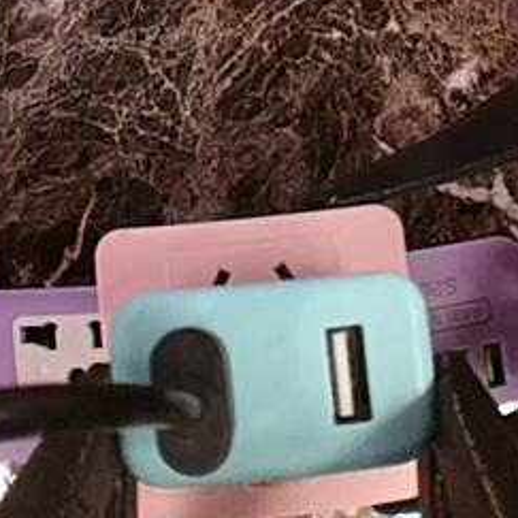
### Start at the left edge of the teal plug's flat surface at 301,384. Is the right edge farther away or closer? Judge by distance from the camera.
Farther away.

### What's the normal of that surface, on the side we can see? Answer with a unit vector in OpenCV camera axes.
x=0.09, y=-0.08, z=-0.99

